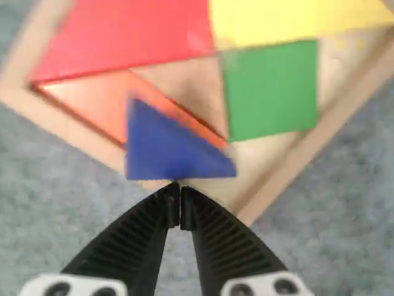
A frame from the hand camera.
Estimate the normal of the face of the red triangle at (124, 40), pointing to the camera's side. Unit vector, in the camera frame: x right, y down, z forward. (0.03, 0.30, -0.95)
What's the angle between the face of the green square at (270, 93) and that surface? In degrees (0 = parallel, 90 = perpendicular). 3 degrees
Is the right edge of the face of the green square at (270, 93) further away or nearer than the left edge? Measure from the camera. Further away
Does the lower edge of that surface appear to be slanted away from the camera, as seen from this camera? Yes
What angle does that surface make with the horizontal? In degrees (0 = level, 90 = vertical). 5 degrees
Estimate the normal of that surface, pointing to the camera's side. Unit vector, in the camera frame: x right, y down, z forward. (0.07, 0.32, -0.94)
